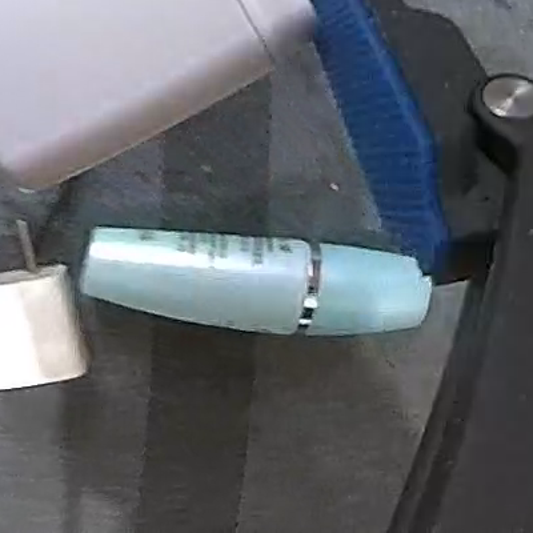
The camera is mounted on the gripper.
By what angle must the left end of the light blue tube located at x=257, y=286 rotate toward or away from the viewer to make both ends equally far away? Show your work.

Ends: left x=84, y=260; right x=431, y=295
Axis, right to left (right, down, forward): x=-0.99, y=-0.13, z=-0.10
Result: Turn it away from the viewer by 6 degrees

